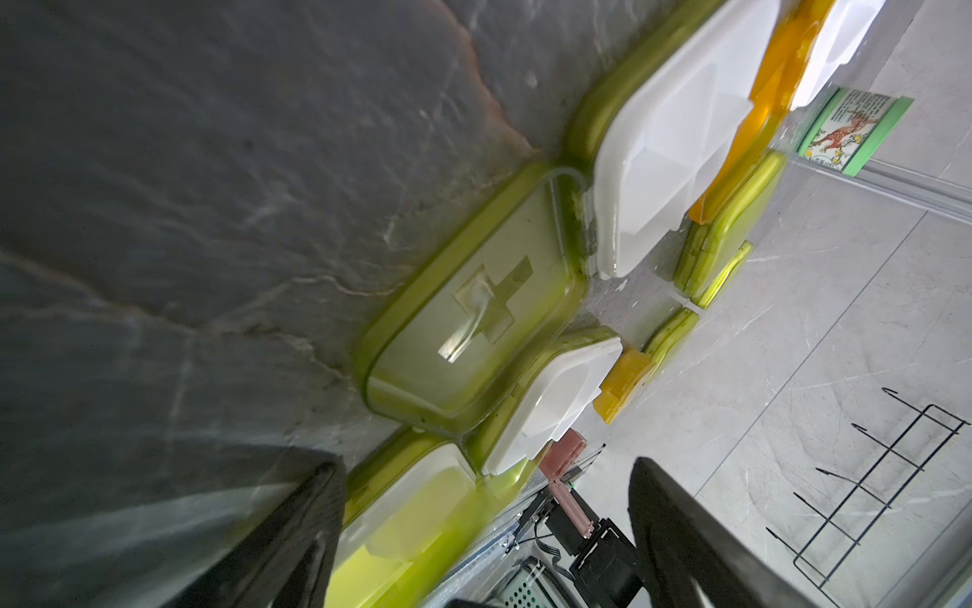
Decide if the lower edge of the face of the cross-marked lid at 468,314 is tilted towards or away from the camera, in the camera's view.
Away from the camera
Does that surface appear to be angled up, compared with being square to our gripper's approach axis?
No
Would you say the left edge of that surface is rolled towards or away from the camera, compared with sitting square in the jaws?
Towards the camera
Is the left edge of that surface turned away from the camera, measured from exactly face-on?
No
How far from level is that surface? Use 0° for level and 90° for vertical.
1°
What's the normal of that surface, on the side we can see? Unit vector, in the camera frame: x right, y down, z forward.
x=0.63, y=0.57, z=-0.52
